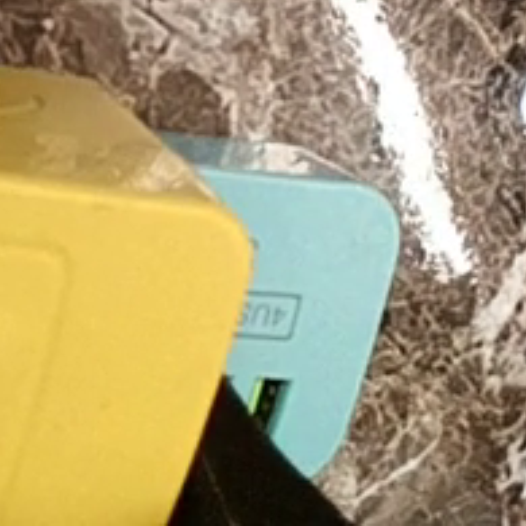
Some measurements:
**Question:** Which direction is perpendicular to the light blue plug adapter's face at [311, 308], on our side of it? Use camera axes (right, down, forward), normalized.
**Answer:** [0.30, 0.26, -0.92]

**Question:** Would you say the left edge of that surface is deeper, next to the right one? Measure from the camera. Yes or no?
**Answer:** no

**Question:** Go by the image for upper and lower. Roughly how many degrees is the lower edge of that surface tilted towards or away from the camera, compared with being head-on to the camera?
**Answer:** 19° away from the camera

